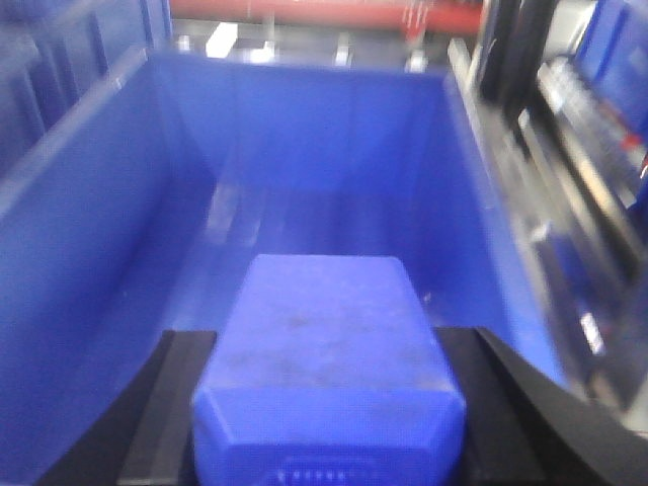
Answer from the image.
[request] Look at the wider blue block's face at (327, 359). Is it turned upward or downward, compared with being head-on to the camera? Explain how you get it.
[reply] Normal (right, down, forward): [0.02, -0.93, -0.38]
Result: up
